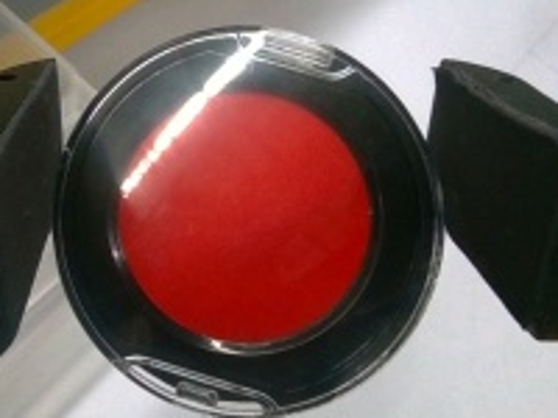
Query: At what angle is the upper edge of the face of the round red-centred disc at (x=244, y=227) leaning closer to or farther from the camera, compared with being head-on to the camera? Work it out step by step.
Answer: Normal (right, down, forward): x=0.13, y=-0.11, z=-0.99
Result: 4° farther from the camera.
